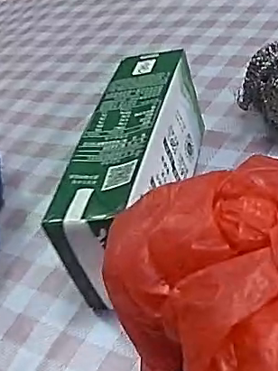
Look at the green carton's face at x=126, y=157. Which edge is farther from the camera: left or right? Left
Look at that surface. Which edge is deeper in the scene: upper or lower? Upper
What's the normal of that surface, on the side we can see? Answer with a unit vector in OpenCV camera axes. [-0.31, -0.73, -0.61]
